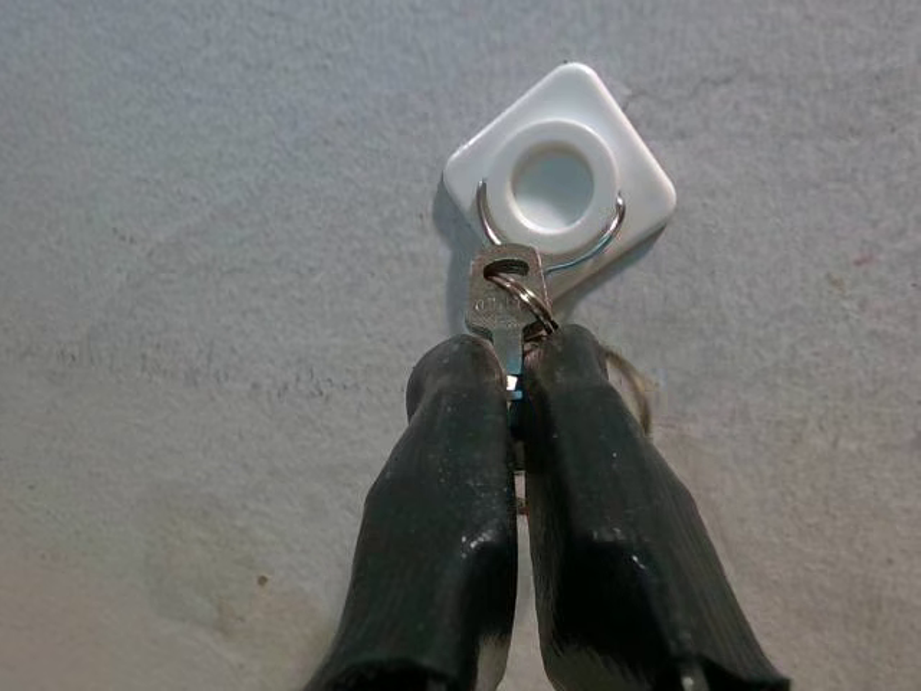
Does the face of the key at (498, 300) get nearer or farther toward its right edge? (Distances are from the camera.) Nearer
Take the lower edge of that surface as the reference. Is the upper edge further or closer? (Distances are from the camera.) Further
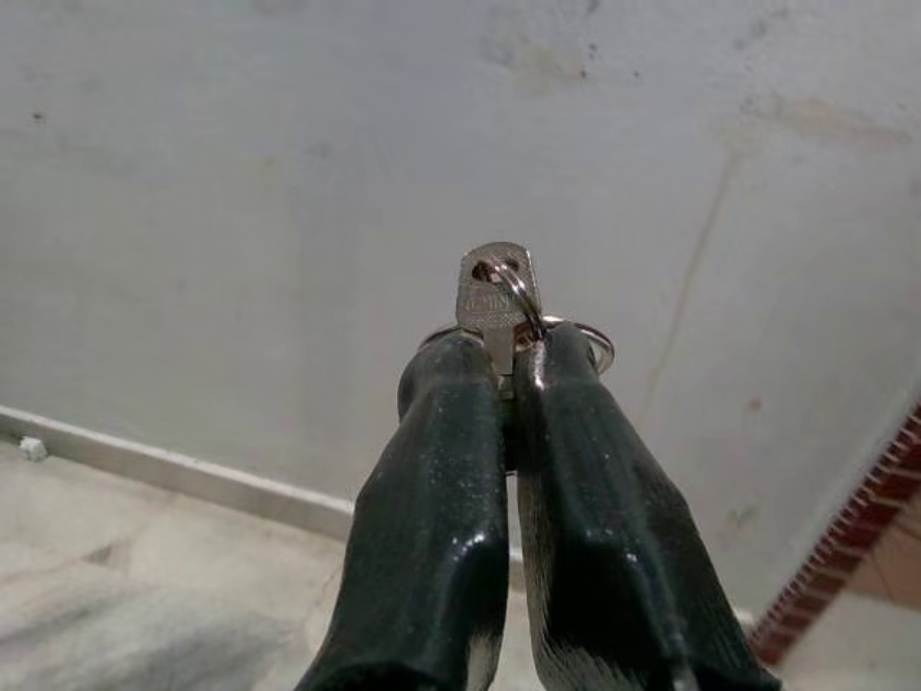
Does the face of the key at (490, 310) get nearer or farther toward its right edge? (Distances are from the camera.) Nearer
